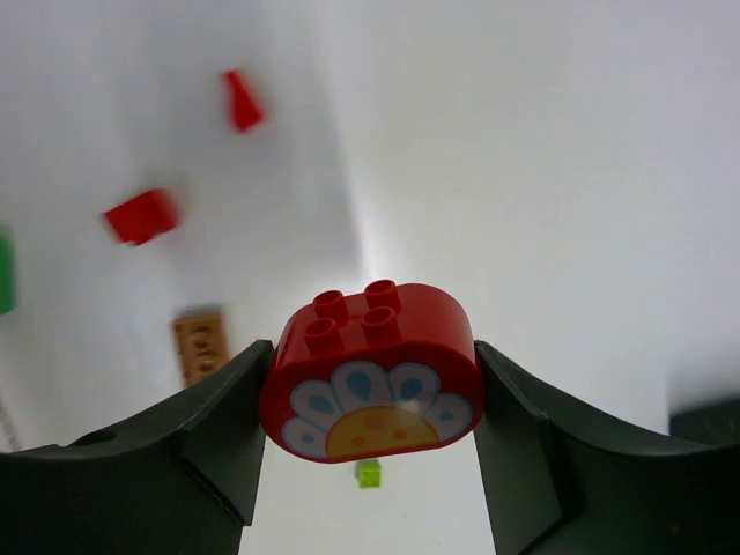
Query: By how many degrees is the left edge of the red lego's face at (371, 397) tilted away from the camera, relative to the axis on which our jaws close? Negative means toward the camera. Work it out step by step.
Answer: Normal (right, down, forward): (-0.02, 0.42, -0.91)
Line between the fingertips: (1.00, -0.01, -0.01)
Result: 1
